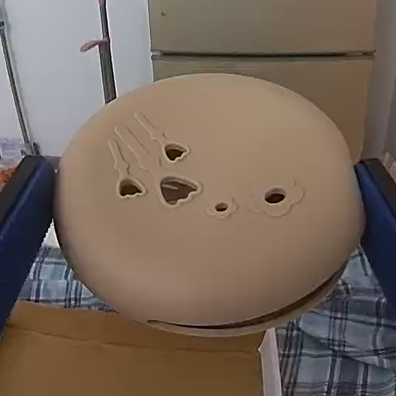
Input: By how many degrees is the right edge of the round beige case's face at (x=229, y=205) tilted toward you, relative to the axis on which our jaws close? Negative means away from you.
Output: 4
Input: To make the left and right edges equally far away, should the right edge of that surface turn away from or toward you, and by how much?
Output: turn it 1° away from me
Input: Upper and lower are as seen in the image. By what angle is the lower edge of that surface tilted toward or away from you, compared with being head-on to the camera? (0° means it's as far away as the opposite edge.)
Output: 34° toward
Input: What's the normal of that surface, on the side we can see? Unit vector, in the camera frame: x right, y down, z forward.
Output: [-0.06, -0.58, -0.82]
